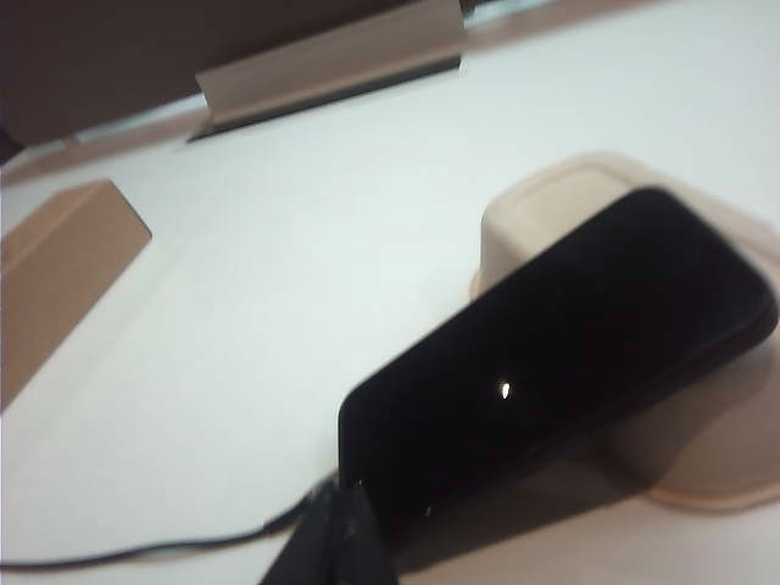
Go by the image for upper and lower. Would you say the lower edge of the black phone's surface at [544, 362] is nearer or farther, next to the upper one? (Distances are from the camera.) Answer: nearer
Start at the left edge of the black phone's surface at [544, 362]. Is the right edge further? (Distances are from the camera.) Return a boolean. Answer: false
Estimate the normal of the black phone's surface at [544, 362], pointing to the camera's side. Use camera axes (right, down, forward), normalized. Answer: (-0.63, -0.54, -0.56)
